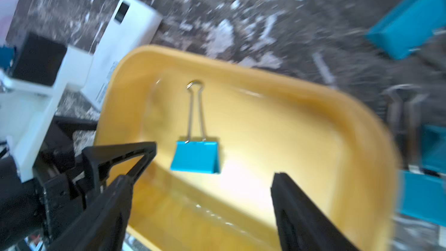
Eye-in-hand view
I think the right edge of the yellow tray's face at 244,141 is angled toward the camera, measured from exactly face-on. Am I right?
yep

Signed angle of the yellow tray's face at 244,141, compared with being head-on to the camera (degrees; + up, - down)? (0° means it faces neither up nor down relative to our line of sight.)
-10

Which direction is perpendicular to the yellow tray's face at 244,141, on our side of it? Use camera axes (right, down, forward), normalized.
[-0.27, 0.10, -0.96]

